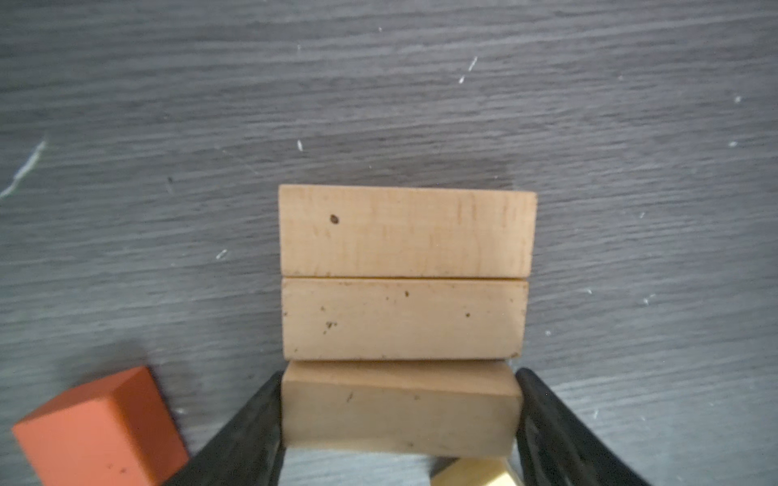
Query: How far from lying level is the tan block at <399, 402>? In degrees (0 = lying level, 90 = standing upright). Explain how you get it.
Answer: Ends: right <522, 405>; left <279, 399>
Axis, left to right (right, down, forward): (1.00, 0.03, -0.01)
Up: (0.05, 0.18, -0.98)
Result: 4 deg
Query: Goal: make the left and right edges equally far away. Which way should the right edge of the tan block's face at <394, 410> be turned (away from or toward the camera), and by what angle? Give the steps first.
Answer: Normal (right, down, forward): (-0.04, 0.12, -0.99)
Result: turn it away from the camera by 1 deg
